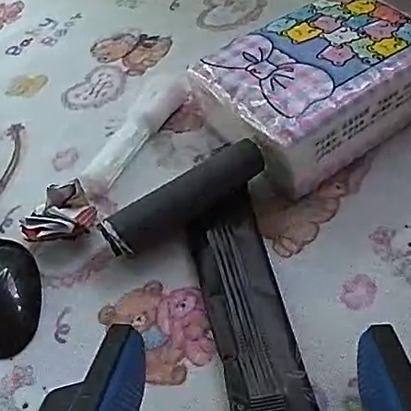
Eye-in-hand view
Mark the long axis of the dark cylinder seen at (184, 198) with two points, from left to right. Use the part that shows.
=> (110, 247) and (259, 149)
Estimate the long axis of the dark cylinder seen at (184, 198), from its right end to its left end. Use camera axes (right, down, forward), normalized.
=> [-0.82, 0.54, -0.18]
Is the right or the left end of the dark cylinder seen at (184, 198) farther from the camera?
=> right
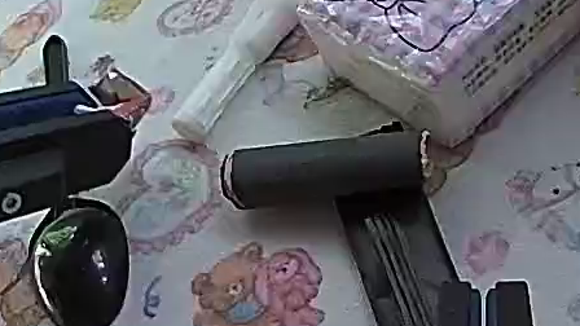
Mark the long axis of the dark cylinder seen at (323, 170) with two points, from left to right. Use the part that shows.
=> (220, 184) and (426, 156)
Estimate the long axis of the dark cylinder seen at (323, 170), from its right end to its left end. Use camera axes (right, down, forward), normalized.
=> [-0.96, 0.13, 0.25]
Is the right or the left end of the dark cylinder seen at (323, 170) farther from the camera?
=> left
